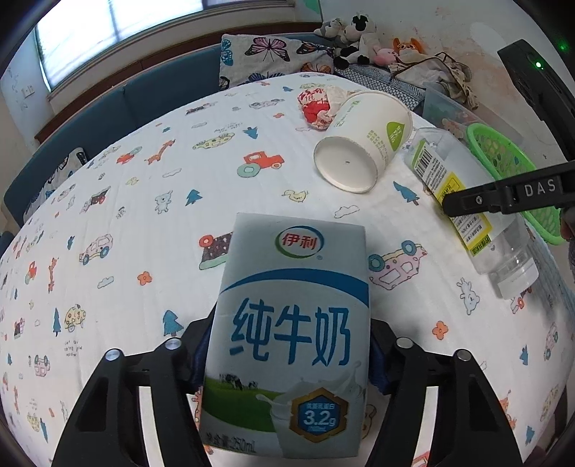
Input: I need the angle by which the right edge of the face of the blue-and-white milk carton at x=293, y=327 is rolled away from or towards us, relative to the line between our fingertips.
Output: away from us by 1°
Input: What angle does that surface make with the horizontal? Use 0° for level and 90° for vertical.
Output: 5°
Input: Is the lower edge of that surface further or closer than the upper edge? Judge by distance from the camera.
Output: closer
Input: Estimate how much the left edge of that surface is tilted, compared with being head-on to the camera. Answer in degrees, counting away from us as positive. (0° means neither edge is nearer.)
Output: -3
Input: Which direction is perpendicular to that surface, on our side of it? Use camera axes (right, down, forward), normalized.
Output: [0.03, -0.59, -0.81]
